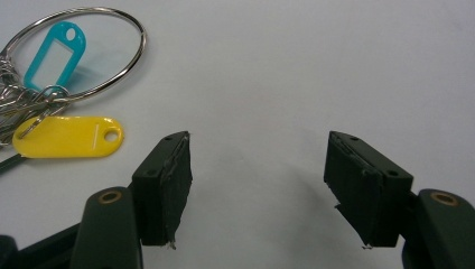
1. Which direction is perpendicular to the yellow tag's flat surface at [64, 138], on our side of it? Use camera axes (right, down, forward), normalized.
(0.16, -0.42, -0.89)
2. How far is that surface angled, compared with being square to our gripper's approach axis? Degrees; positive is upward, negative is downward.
43
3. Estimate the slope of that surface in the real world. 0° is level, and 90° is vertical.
9°
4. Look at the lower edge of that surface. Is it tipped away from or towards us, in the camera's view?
towards
